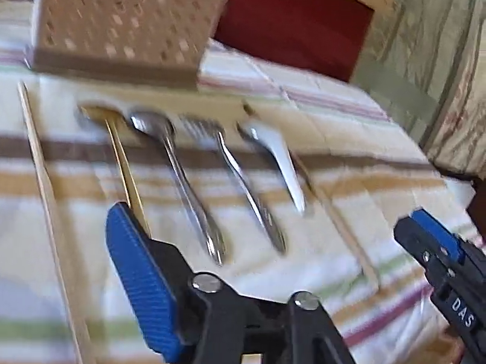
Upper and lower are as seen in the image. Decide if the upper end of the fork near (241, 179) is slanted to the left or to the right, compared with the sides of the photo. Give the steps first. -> Ends: upper (191, 108); lower (285, 253)
Result: Left.
